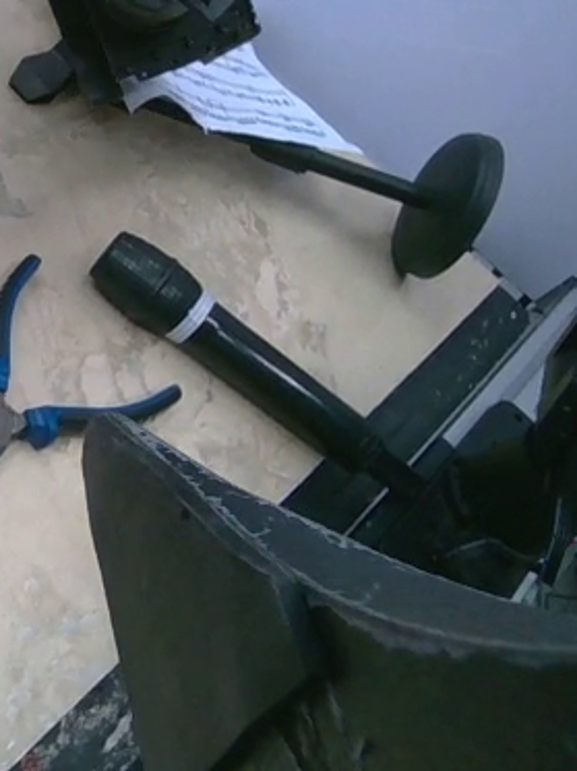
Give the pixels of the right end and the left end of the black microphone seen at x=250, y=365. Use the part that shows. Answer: x=415, y=496 and x=105, y=250
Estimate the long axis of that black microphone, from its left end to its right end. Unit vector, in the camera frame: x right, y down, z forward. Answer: x=0.72, y=0.61, z=0.32
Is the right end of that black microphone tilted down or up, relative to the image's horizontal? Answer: Down
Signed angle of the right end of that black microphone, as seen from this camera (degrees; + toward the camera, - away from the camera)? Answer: -17
